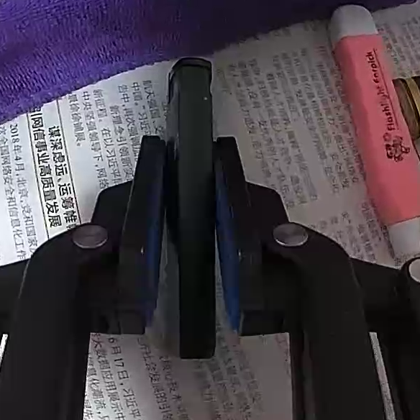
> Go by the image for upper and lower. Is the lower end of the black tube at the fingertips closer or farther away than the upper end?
Closer.
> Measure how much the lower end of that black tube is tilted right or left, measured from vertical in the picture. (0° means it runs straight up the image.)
Right by 2 deg.
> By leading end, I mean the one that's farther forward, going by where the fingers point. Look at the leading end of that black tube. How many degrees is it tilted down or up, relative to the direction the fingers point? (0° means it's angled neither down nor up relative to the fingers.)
Up by 38 deg.
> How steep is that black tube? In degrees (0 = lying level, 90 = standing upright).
8 deg.
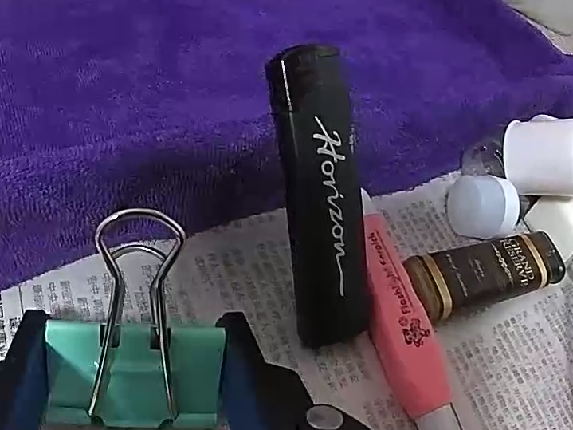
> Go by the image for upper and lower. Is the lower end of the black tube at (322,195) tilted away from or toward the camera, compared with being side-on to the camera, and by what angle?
Away from the camera by 7 deg.
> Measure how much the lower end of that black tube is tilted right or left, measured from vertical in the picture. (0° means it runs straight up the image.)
Right by 7 deg.
